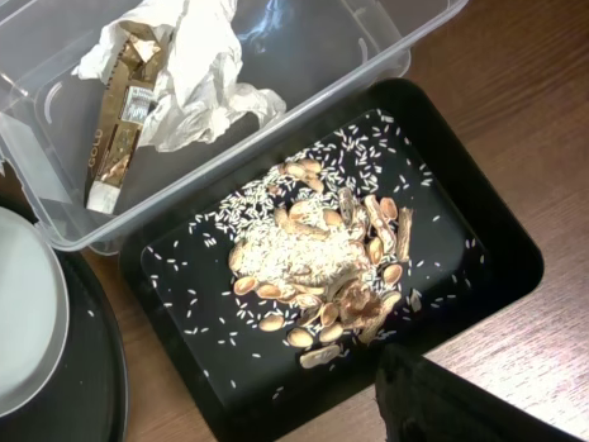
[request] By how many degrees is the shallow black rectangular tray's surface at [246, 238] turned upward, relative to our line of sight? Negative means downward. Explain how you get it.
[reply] Normal (right, down, forward): x=0.15, y=-0.09, z=-0.99
Result: 3
